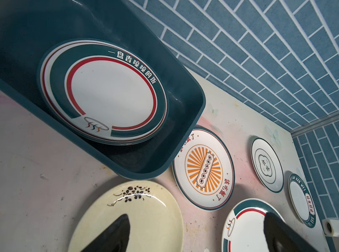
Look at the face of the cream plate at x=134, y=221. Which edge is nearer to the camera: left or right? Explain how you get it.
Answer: Normal (right, down, forward): (0.48, -0.39, -0.79)
Result: The left edge
